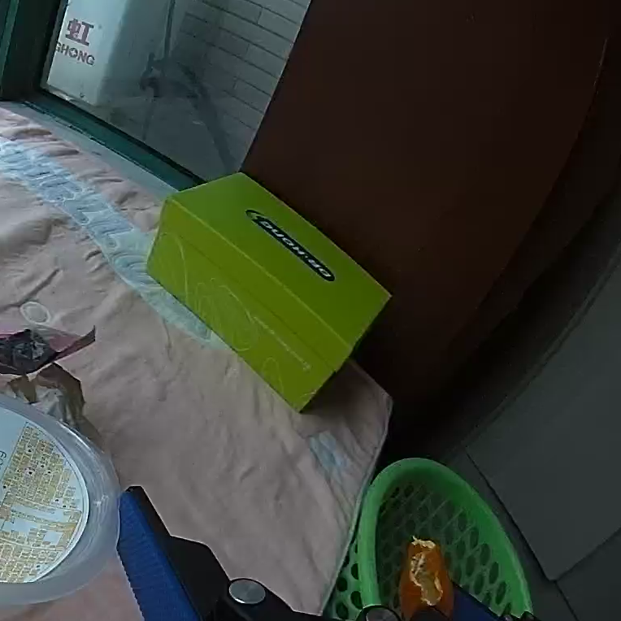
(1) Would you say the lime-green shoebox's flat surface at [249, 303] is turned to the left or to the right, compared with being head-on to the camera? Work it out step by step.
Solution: Normal (right, down, forward): x=-0.40, y=0.34, z=-0.85
Result: To the left.
